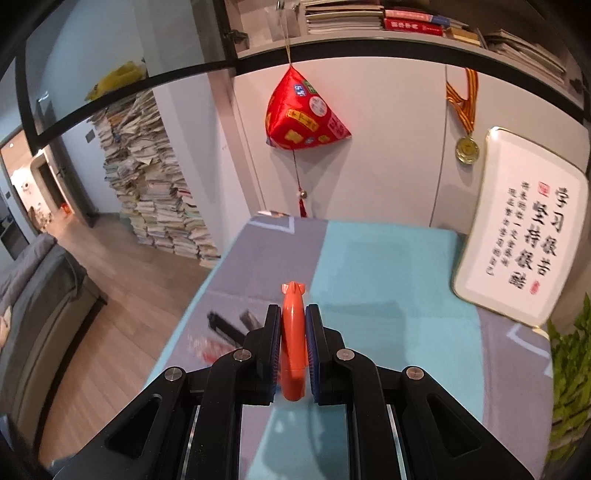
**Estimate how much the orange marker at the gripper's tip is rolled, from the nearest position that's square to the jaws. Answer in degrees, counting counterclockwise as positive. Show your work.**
Ends: upper x=293, y=281; lower x=292, y=401
Axis, lower to upper (right, down, forward): [0.00, -0.93, 0.36]
Fingers: [-0.01, -0.20, 0.98]
Result: 0

